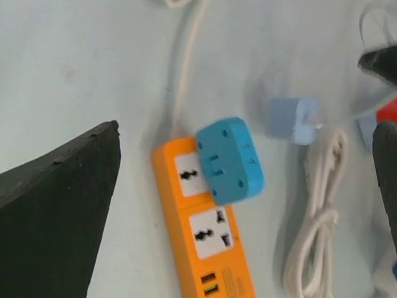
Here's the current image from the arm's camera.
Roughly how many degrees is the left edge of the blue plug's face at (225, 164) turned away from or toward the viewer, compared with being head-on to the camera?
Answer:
51° away
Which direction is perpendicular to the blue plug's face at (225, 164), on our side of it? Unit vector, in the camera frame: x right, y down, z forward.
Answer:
x=-0.79, y=0.18, z=-0.58
